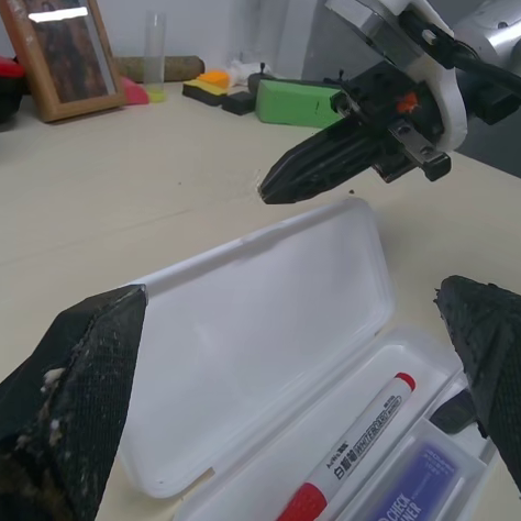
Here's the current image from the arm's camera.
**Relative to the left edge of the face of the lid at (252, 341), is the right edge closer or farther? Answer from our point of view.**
farther

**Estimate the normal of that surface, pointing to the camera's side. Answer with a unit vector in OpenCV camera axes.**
[0.68, -0.01, -0.73]

